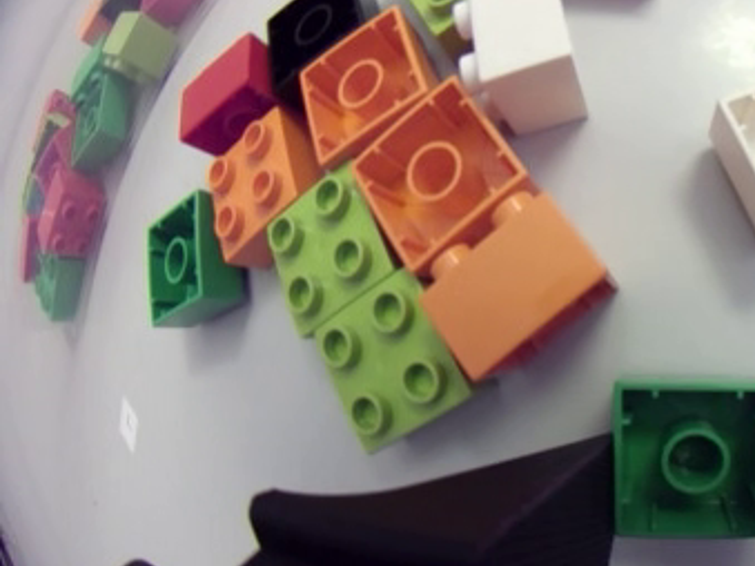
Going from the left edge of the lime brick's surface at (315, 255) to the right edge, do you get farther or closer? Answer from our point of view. closer
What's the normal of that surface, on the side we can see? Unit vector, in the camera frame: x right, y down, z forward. [-0.52, -0.07, -0.85]
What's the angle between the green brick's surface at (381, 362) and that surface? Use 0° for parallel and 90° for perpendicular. 1°
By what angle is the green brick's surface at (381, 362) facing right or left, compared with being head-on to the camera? 30° left
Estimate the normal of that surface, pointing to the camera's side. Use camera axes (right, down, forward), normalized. [-0.51, -0.08, -0.86]
